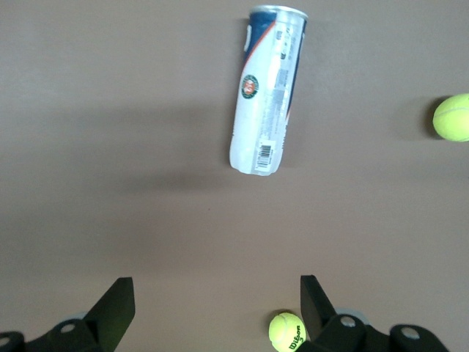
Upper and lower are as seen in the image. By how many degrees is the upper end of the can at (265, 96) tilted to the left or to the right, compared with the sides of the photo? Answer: right by 9°
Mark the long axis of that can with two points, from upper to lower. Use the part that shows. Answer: (280, 6) and (253, 174)
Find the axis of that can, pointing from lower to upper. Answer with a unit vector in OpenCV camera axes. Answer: (0.13, -0.94, -0.31)
